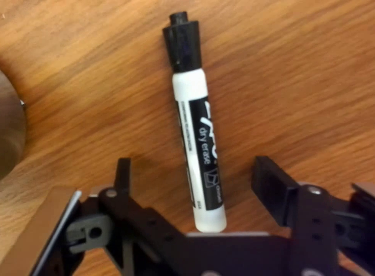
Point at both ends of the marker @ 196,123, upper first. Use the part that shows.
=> 177,12 and 215,232
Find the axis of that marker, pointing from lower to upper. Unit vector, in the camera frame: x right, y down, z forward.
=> [-0.17, -0.95, -0.27]
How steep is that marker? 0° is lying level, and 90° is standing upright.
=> 0°
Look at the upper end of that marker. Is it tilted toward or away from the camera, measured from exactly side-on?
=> toward the camera
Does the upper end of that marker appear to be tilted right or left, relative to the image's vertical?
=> left
